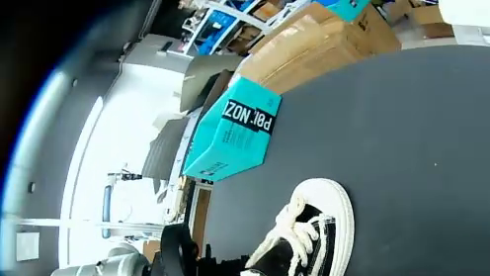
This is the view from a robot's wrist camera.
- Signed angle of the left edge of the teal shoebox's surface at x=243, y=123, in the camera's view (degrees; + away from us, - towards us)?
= -30
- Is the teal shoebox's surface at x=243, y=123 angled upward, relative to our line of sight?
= Yes
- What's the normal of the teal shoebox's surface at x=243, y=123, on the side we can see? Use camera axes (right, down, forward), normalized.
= (0.47, -0.27, -0.84)
